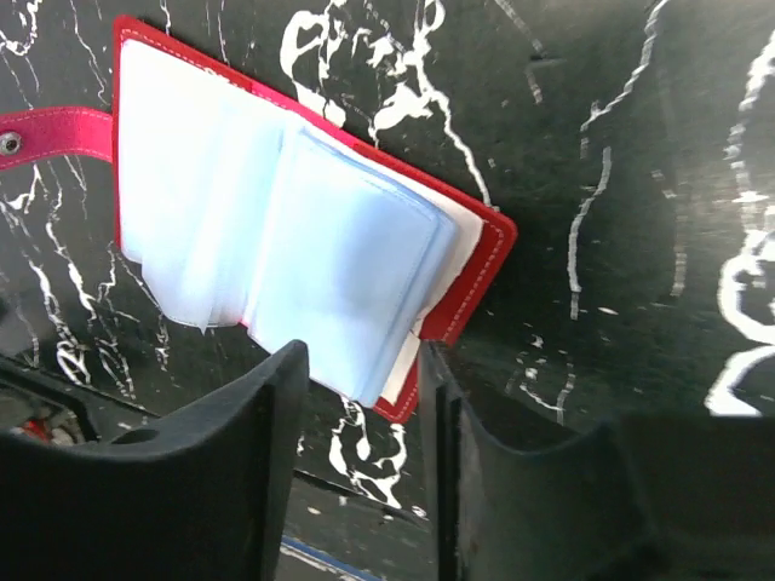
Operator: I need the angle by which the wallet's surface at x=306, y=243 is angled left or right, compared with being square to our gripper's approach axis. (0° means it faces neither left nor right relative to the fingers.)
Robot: 31° left
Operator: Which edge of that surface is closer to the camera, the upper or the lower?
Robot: Upper
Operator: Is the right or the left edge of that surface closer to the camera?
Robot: Right
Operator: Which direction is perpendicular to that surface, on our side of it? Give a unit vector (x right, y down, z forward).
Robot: (-0.46, 0.39, -0.80)
